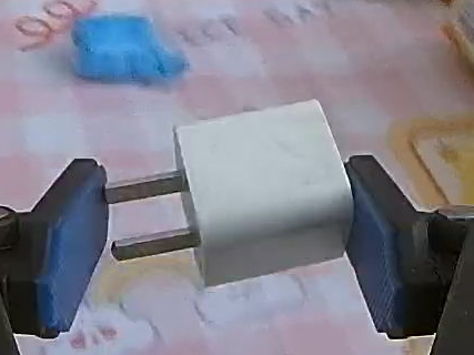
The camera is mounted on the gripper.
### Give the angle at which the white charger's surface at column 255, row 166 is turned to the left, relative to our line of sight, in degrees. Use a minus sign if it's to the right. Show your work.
Normal (right, down, forward): x=-0.06, y=-0.60, z=-0.80
Result: 3

